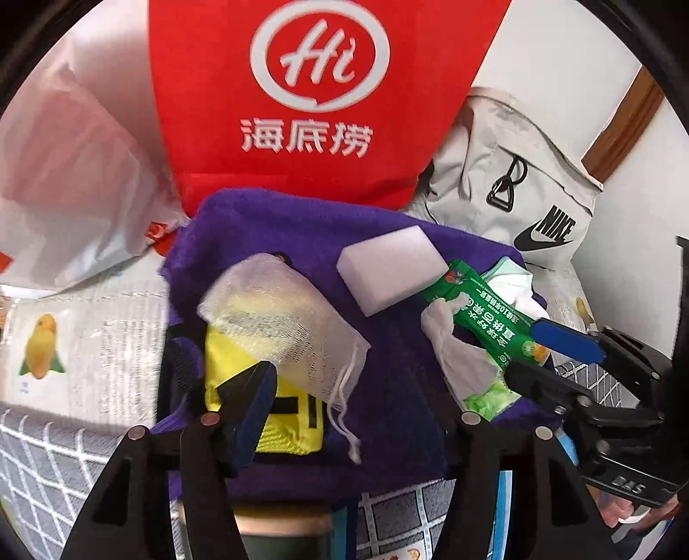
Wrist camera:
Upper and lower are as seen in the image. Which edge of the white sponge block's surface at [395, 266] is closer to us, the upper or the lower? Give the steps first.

Normal (right, down, forward): (0.24, -0.44, -0.87)
Result: the lower edge

